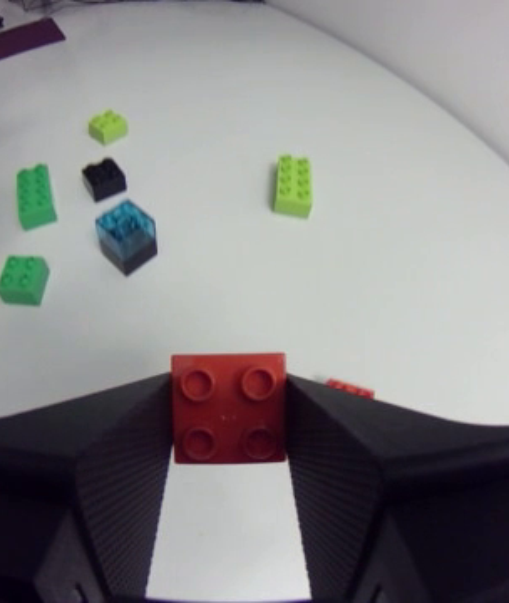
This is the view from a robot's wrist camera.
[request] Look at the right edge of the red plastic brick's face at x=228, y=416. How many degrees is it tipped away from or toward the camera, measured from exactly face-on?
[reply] toward the camera by 5 degrees
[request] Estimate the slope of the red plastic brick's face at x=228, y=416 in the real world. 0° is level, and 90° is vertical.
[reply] 27 degrees
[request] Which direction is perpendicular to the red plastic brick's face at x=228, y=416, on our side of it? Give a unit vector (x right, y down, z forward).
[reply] x=-0.01, y=-0.12, z=-0.99
